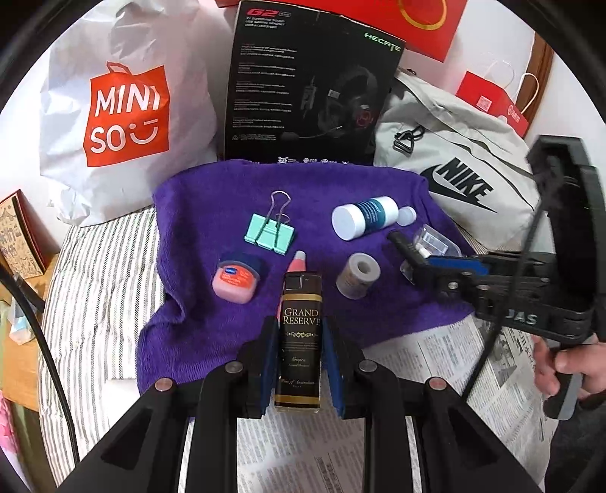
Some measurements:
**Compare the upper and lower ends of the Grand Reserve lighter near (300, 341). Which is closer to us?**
The lower end.

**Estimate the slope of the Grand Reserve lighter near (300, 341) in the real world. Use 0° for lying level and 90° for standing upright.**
8 degrees.

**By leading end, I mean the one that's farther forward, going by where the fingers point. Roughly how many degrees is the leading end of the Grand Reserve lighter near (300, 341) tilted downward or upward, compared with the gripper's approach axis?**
45 degrees upward.

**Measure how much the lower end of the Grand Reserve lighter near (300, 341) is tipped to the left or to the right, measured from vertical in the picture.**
2 degrees to the left.

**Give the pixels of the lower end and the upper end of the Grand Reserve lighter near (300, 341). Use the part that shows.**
(297, 410) and (303, 271)

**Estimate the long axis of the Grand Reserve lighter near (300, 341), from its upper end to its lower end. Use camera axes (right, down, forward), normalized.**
(-0.03, 0.83, -0.55)

